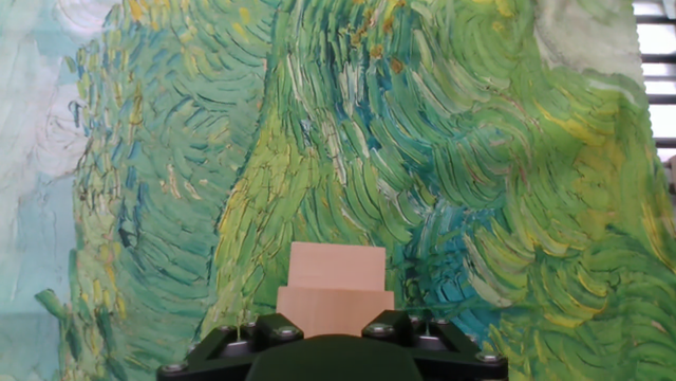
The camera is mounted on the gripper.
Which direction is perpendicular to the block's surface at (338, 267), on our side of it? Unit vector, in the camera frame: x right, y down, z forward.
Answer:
[0.08, -0.34, -0.94]
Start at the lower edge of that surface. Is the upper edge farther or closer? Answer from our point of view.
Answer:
Farther.
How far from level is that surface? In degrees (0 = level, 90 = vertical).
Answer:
5°.
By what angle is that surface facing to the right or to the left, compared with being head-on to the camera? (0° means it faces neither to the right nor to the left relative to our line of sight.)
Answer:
4° right.
